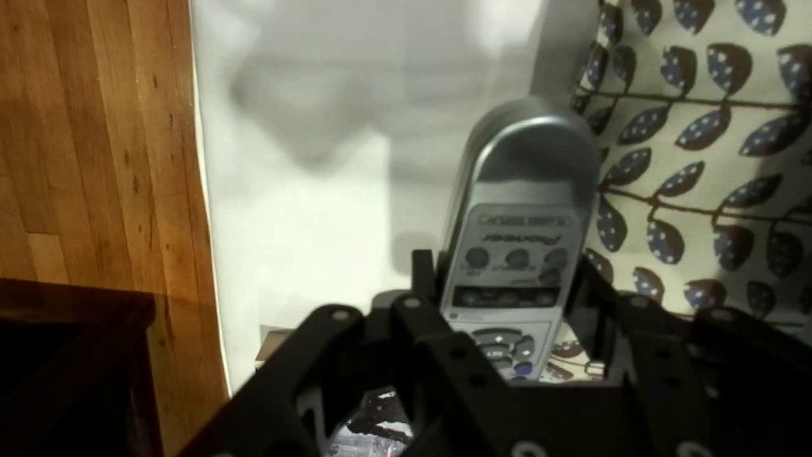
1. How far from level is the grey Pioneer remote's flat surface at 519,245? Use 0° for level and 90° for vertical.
11°
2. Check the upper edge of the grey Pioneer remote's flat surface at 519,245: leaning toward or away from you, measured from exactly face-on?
toward me
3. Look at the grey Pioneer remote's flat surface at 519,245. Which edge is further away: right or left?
the right edge
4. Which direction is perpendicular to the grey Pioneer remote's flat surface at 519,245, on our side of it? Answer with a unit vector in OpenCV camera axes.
(0.12, 0.46, -0.88)
